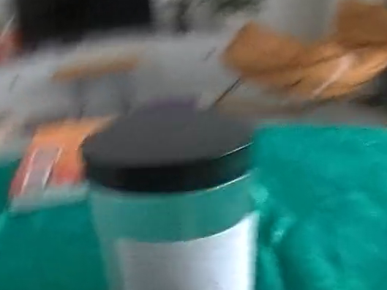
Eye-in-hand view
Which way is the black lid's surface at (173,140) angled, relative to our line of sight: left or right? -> Left.
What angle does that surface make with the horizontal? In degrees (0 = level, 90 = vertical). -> 2°.
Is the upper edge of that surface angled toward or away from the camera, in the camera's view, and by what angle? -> Away by 70°.
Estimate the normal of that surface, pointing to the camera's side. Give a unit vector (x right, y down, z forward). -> x=-0.08, y=-0.93, z=-0.36
